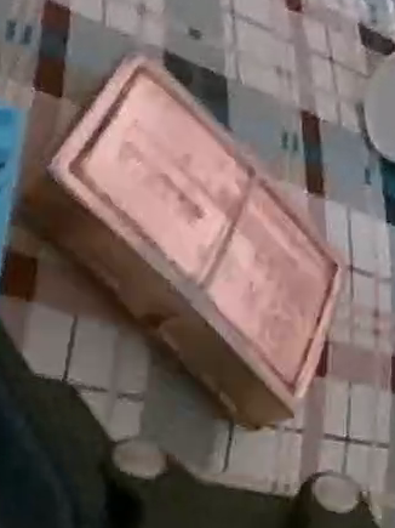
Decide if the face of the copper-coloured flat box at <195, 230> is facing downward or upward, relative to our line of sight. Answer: upward
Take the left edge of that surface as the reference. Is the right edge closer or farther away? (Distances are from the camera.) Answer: farther away
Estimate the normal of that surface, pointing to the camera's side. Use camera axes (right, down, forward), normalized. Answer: x=0.61, y=-0.30, z=-0.74
